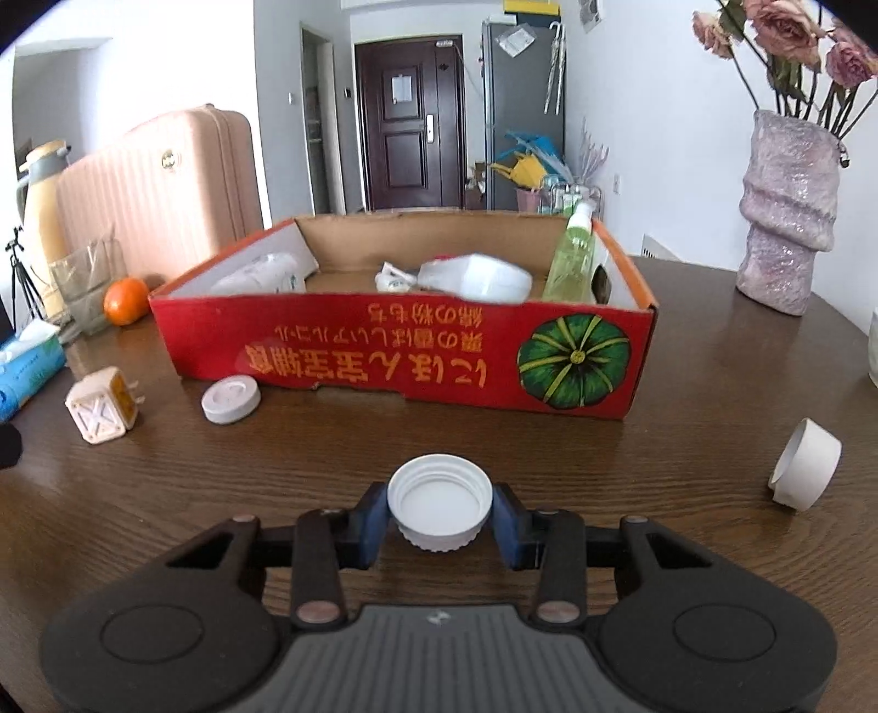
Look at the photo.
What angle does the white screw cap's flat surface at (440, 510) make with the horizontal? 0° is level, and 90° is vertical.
2°
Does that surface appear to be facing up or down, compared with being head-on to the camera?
up
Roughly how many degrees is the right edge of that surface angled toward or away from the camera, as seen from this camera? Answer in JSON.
{"direction": "none", "degrees": 0}
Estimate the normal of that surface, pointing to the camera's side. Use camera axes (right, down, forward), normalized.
[0.00, -0.86, -0.50]
